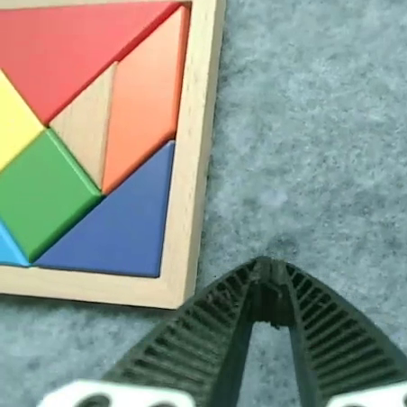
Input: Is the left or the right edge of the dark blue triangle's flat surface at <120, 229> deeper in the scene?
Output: Left
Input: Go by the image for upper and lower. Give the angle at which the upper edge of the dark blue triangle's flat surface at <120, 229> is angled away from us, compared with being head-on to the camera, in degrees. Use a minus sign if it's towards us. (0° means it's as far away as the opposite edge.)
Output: 6
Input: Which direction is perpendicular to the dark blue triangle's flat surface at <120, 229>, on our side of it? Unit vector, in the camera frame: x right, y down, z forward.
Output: [-0.37, -0.13, -0.92]
